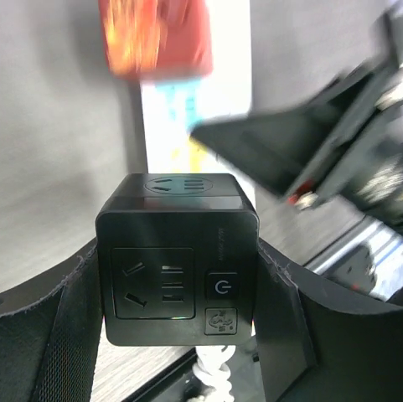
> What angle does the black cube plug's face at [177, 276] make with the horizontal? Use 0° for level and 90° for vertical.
29°
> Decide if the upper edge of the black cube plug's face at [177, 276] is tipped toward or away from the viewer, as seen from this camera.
toward
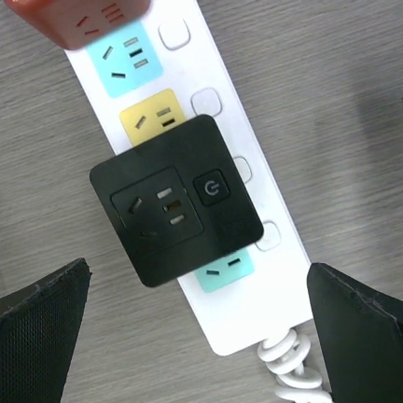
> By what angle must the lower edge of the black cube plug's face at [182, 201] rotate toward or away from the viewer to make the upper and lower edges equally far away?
turn it 5° toward the viewer
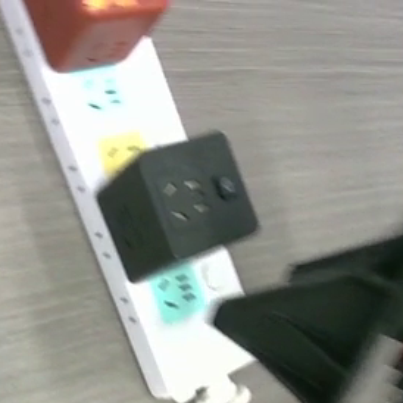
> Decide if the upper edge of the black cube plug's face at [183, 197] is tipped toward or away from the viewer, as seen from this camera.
away
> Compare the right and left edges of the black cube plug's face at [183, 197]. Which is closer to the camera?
left
